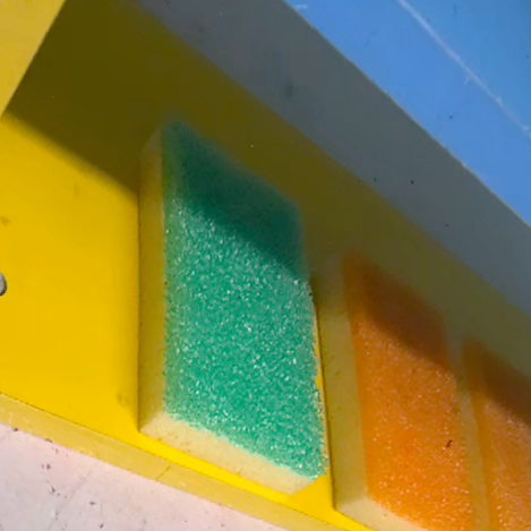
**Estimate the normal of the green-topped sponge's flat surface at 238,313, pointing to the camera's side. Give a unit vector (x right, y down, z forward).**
(0.67, -0.53, -0.52)

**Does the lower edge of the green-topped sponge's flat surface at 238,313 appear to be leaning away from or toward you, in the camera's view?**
toward

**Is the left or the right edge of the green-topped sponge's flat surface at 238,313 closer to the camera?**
left

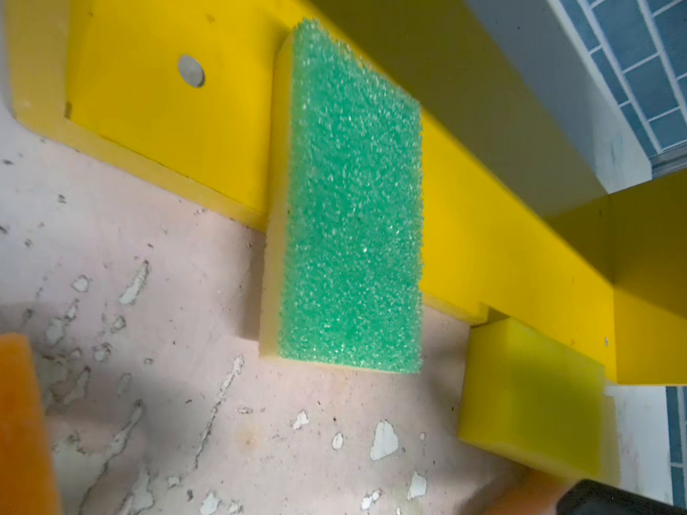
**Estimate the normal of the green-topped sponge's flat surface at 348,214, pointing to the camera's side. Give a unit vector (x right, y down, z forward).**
(0.62, -0.26, -0.74)

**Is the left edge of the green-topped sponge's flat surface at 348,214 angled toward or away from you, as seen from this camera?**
toward

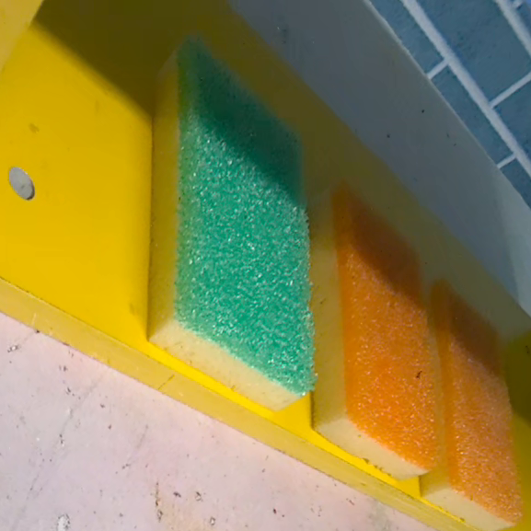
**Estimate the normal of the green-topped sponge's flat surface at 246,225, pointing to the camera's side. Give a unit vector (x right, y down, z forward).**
(0.74, -0.48, -0.48)

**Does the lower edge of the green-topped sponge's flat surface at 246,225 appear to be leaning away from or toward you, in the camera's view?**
toward

